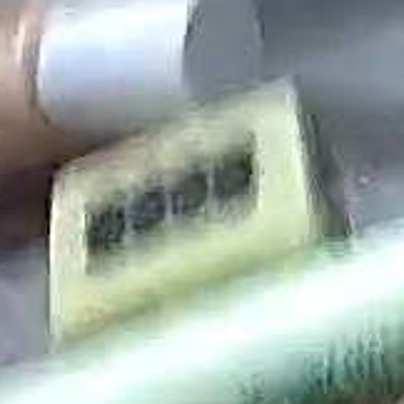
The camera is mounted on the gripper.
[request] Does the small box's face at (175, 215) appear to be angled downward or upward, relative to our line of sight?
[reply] Upward
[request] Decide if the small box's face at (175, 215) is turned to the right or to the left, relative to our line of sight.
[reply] To the left
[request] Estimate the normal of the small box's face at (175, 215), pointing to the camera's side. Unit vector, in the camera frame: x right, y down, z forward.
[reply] (-0.42, -0.66, -0.62)
